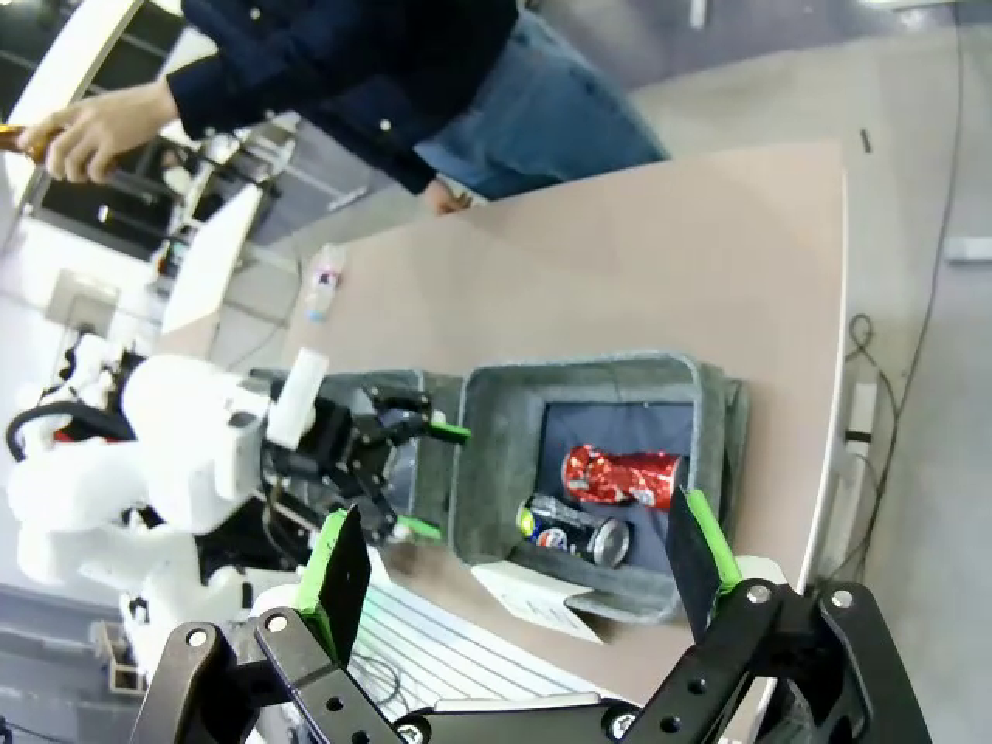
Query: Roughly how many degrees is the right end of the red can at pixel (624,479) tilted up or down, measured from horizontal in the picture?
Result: 5 deg down
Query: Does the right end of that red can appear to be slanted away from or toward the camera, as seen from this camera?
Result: Toward
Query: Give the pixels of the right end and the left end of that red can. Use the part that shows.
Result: (686,483) and (562,473)
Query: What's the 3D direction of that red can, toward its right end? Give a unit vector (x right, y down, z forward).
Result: (0.70, -0.05, -0.71)
